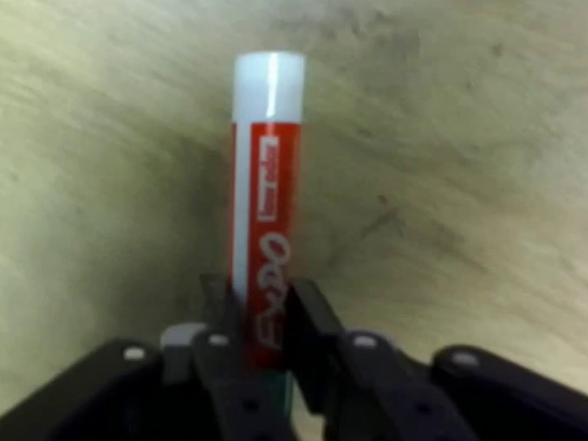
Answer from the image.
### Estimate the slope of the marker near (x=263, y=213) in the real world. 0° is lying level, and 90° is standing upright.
14 degrees

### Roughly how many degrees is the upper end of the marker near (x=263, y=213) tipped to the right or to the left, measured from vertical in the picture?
1 degree right

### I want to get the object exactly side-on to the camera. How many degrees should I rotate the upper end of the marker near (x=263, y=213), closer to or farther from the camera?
turn it 5 degrees farther from the camera

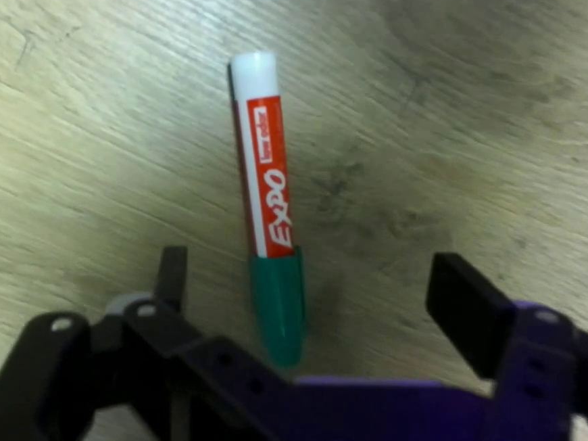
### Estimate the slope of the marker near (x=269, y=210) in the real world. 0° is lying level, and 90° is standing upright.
2 degrees

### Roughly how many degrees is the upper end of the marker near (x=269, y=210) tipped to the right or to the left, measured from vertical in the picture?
7 degrees left

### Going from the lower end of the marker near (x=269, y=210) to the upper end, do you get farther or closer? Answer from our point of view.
closer

